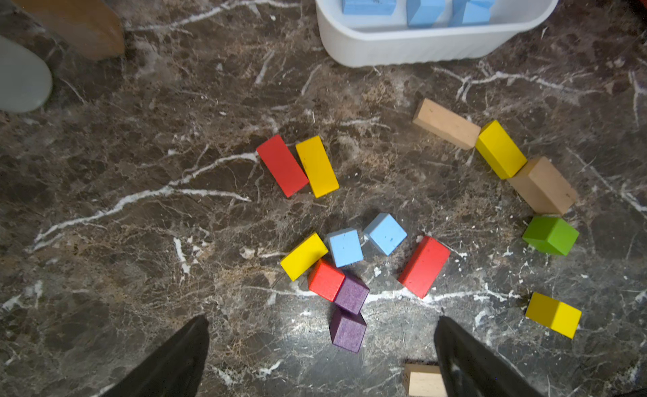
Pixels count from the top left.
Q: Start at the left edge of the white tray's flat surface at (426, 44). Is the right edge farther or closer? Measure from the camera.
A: Farther.
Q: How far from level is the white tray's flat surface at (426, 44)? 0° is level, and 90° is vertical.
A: 80°.
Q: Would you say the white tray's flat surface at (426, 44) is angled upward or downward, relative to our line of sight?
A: Down.
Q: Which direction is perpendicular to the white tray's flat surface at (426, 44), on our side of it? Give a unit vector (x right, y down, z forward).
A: x=0.10, y=0.99, z=0.14
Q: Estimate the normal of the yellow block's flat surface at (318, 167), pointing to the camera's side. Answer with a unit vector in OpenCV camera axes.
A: x=0.10, y=-0.05, z=-0.99
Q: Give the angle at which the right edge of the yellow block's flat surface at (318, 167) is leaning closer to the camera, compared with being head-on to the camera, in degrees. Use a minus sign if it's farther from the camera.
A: -5
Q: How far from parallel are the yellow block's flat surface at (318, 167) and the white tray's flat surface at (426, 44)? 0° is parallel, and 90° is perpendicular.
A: 80°.
